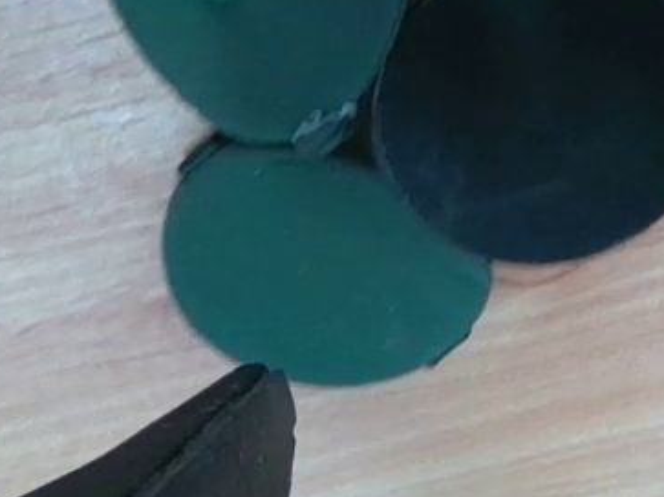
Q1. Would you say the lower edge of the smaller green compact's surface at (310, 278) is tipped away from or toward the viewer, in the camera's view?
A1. away

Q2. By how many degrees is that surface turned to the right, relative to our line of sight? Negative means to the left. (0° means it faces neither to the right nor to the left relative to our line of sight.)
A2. -9

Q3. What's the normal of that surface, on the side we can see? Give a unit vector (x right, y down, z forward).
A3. [-0.11, 0.58, -0.81]

